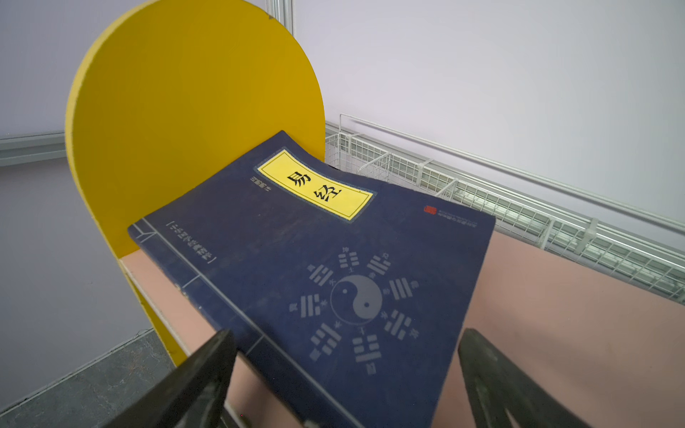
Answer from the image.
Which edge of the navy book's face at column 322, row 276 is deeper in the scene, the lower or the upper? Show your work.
Normal (right, down, forward): (0.01, -0.69, -0.73)
Result: upper

